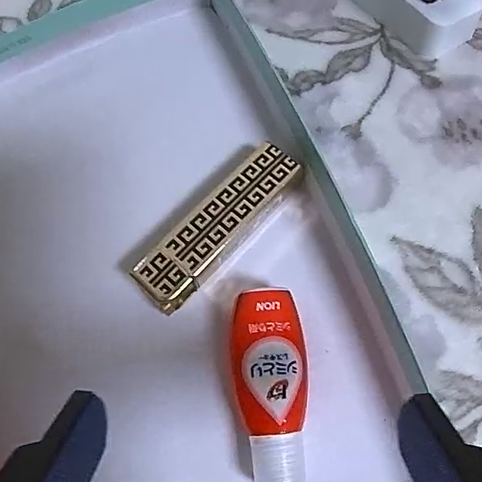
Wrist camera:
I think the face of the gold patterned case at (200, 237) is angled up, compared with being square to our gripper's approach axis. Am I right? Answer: yes
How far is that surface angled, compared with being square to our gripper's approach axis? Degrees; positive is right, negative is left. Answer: -1
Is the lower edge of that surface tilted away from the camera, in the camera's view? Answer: no
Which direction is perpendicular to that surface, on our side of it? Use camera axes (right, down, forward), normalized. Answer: [-0.03, -0.35, -0.93]
